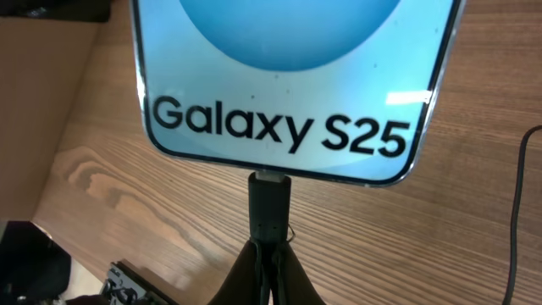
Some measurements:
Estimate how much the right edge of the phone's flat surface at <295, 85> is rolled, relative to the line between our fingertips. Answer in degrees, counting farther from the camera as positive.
-10
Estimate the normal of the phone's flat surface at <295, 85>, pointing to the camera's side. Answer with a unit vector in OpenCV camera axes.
(-0.18, 0.31, -0.93)
